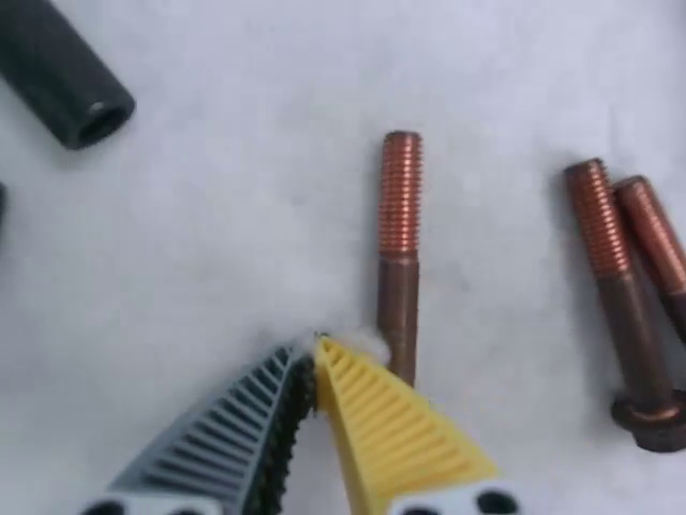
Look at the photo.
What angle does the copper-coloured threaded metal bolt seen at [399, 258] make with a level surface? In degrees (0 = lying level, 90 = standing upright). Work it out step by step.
Ends: lower [399, 384]; upper [400, 132]
Axis, upper to lower (right, down, forward): (0.01, 0.99, 0.15)
Up: (0.06, 0.14, -0.99)
Result: 0°.

